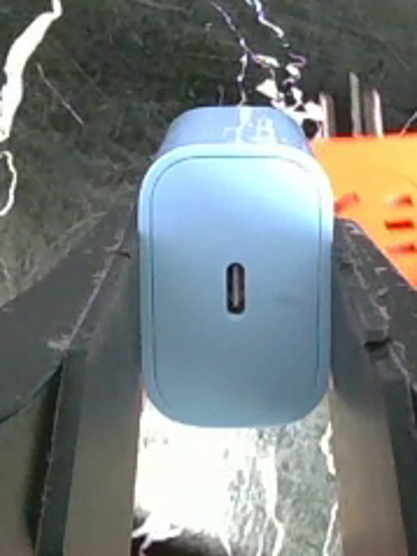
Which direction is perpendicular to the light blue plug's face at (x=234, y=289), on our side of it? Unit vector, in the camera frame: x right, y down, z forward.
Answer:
[-0.01, 0.34, -0.94]
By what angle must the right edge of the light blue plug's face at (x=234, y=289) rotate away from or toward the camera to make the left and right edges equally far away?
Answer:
Turn it toward the camera by 1 degree
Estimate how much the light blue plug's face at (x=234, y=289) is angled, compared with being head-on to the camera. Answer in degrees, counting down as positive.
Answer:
20
